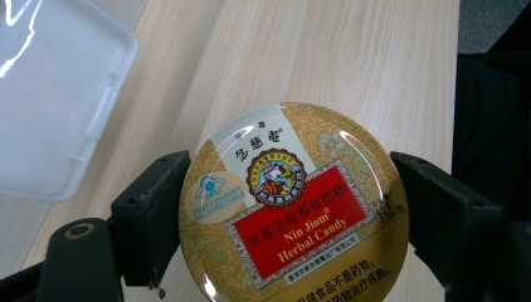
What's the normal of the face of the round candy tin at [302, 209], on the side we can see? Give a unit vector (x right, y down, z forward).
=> x=0.02, y=-0.15, z=-0.99
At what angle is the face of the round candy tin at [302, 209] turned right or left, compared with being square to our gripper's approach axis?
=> right by 1 degree
